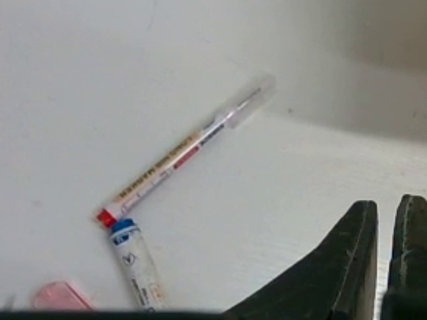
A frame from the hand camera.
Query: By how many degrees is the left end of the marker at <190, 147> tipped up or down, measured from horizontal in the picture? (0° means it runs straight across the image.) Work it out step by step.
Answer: Ends: left <98, 220>; right <274, 80>
Result: Down by 39 deg
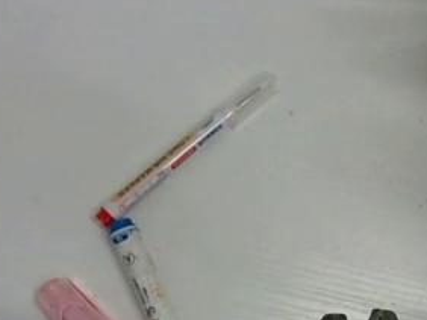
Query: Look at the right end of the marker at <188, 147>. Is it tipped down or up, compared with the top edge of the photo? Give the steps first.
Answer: Ends: right <275, 77>; left <98, 219>
Result: Up
